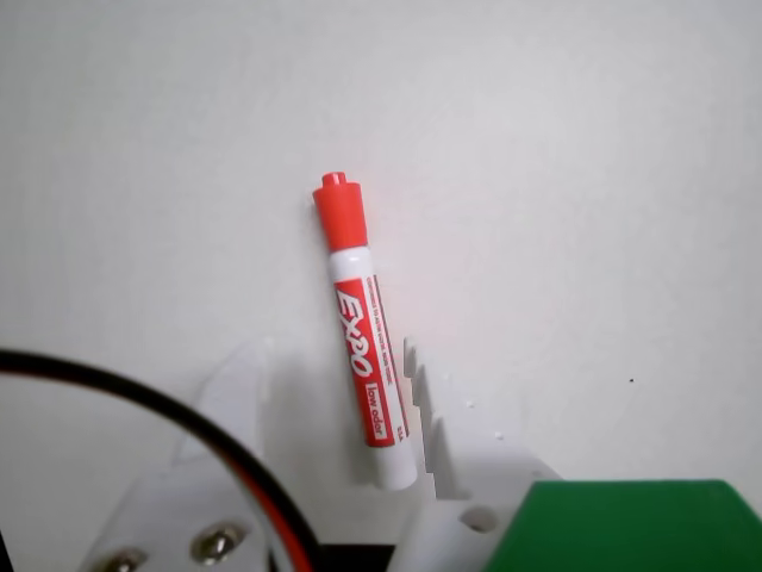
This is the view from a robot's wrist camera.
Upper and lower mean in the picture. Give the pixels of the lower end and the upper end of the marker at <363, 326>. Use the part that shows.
<398, 489> and <330, 173>

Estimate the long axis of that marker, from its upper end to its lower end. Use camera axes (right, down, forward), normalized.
[0.20, 0.98, 0.04]

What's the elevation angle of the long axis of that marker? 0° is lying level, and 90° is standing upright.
3°

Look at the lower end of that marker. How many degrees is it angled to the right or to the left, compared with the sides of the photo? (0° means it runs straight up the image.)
right by 12°

